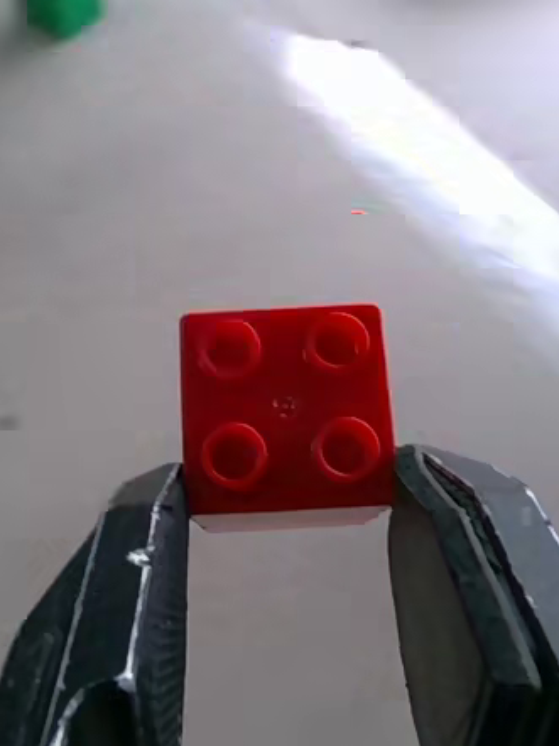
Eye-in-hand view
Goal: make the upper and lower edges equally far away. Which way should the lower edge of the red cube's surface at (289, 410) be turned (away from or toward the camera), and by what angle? turn it 11° away from the camera
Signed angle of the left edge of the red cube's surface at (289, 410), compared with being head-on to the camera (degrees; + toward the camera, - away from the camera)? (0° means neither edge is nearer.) 4
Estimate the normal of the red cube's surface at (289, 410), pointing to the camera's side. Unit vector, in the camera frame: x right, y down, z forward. x=0.05, y=-0.25, z=-0.97
